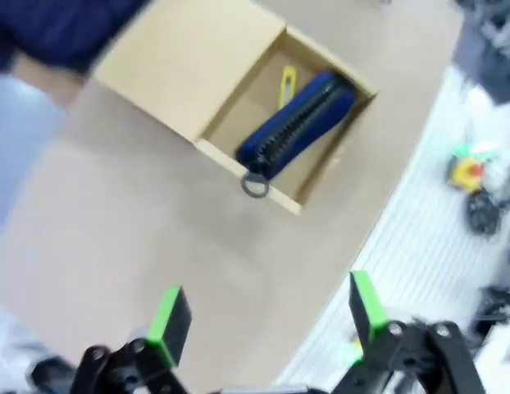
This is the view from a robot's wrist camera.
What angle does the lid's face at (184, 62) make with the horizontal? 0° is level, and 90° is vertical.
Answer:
2 degrees
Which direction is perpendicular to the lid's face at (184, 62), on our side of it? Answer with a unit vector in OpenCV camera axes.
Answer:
(0.11, -0.03, -0.99)
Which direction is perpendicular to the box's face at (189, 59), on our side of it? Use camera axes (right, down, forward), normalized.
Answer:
(0.11, -0.03, -0.99)
